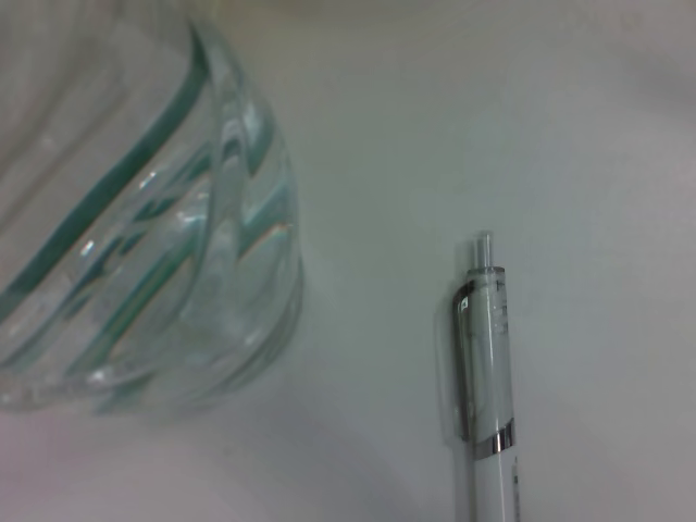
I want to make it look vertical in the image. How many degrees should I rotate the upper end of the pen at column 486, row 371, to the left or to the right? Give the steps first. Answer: Ends: upper column 476, row 233; lower column 498, row 521
Result: Turn it right by 4 deg.
